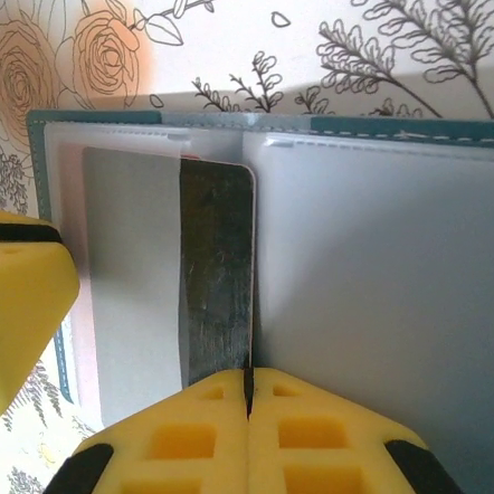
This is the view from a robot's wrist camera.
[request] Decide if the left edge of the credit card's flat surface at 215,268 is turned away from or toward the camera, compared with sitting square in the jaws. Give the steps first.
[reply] Normal (right, down, forward): (-0.62, 0.24, -0.75)
Line between the fingertips: (1.00, -0.02, 0.01)
Result: Away
